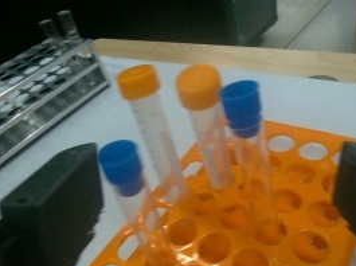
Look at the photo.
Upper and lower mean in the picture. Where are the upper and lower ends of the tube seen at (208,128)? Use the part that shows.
(193,65) and (223,188)
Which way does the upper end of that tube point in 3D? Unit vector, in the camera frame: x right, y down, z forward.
[-0.24, -0.66, -0.71]
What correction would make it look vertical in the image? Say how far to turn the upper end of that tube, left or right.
turn it 13° right
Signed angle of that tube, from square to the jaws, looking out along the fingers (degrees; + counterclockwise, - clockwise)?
14
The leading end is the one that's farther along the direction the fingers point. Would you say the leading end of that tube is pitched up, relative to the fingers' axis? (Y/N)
N
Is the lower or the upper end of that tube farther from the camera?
lower
